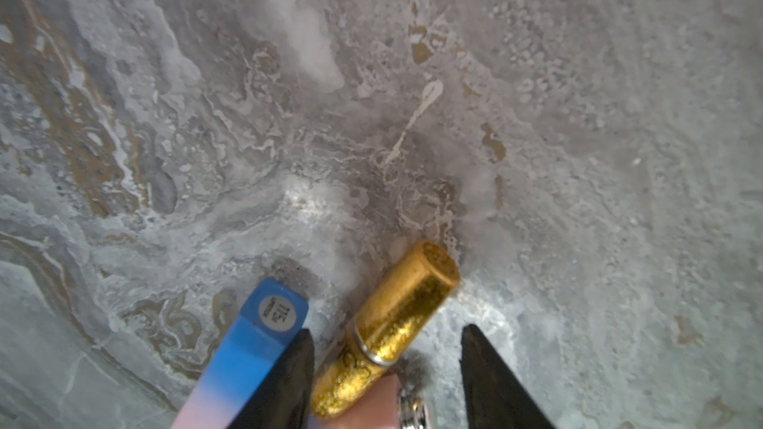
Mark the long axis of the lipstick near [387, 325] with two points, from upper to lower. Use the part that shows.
[445, 249] and [316, 417]

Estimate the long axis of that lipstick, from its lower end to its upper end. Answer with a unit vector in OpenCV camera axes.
(0.56, -0.76, -0.33)

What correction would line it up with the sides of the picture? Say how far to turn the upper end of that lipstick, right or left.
Turn it left by 38°.

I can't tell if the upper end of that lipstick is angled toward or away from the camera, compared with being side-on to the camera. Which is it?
Toward.

